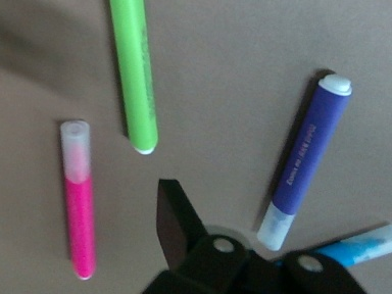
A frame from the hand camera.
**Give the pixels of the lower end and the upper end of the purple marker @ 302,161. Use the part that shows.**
267,248 and 337,74

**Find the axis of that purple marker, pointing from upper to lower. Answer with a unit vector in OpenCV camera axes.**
x=-0.19, y=0.75, z=0.63

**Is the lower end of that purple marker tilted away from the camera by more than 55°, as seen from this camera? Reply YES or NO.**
NO

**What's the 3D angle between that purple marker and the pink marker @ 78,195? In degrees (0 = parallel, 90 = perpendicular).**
4°

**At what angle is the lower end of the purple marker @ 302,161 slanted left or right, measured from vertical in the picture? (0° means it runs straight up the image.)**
left by 22°

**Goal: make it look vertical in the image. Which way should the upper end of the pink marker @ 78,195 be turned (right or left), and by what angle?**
turn it right by 4°

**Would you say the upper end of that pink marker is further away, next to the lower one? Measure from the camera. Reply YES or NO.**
NO

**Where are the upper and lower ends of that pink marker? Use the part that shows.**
74,120 and 84,279

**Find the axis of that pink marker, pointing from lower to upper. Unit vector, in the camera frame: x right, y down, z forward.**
x=0.12, y=-0.75, z=-0.65

